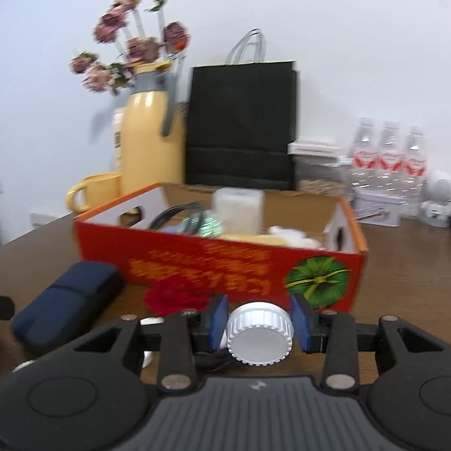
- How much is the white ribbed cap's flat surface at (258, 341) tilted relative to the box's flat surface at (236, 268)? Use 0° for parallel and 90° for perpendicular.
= 12 degrees
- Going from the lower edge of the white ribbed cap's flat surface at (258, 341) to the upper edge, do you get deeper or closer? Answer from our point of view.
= closer
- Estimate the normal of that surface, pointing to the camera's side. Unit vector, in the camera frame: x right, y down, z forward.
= [-0.13, 0.26, -0.96]
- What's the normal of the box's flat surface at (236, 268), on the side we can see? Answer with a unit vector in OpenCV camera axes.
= [-0.29, 0.36, -0.89]
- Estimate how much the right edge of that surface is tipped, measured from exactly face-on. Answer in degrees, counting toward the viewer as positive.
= 17
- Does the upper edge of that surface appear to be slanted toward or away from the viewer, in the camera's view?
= toward
